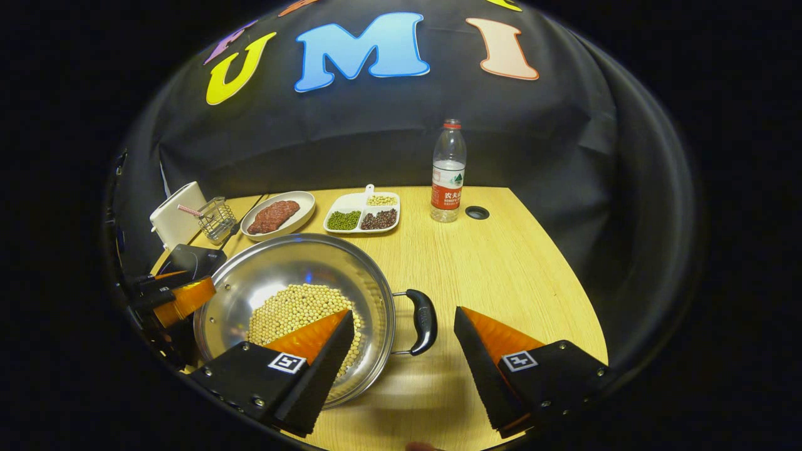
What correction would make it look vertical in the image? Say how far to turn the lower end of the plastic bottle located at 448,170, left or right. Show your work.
Ends: lower 443,222; upper 451,119
Result: turn it 4° right
